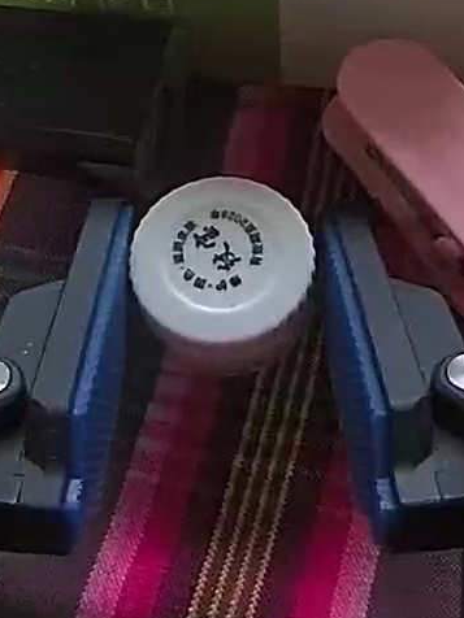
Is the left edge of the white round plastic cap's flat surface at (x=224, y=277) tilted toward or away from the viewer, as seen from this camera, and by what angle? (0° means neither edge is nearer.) 5 degrees away from the viewer
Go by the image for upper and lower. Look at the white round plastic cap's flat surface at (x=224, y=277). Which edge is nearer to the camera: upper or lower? the lower edge
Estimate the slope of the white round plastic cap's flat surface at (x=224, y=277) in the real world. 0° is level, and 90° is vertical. 1 degree
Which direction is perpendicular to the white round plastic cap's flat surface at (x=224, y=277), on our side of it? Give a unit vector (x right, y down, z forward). [-0.08, -0.30, -0.95]
